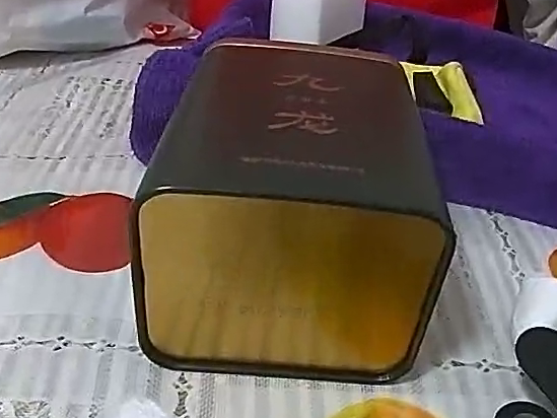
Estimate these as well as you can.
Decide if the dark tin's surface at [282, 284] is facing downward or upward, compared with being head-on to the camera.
down

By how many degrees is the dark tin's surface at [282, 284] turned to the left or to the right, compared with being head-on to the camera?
left by 3 degrees

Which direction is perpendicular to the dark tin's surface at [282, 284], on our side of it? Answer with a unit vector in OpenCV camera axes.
x=-0.05, y=0.54, z=-0.84

